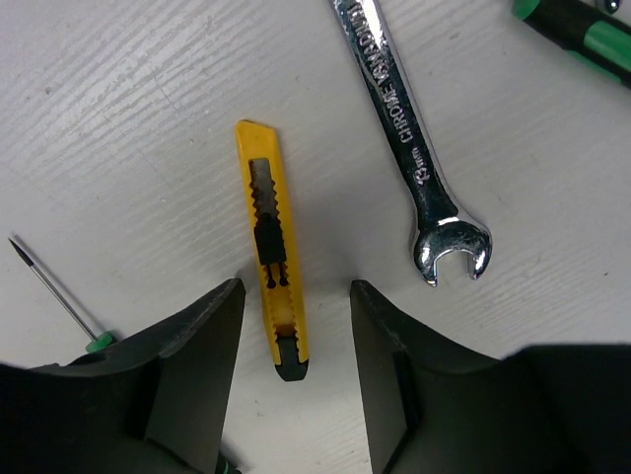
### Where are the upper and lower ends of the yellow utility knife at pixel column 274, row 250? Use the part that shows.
column 255, row 119 and column 294, row 380

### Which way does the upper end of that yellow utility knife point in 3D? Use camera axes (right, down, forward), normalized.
[-0.10, -0.93, -0.36]

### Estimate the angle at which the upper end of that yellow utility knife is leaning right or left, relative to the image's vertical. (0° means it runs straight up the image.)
8 deg left.

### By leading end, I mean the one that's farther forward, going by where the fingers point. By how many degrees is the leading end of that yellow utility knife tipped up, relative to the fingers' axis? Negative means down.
61

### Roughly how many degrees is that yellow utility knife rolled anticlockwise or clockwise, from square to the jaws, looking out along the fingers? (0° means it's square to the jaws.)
7 deg anticlockwise.

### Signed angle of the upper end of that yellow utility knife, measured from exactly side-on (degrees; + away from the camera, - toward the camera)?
-25

